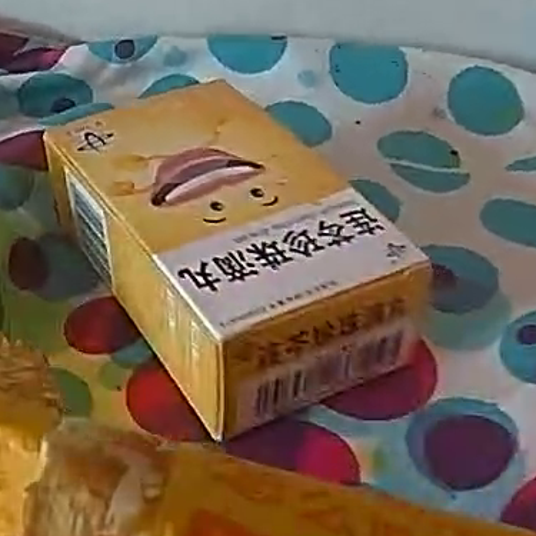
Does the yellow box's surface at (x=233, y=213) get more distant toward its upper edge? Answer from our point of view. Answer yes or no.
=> Yes
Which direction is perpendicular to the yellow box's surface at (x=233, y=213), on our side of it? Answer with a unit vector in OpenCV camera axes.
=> [0.00, -0.76, -0.65]
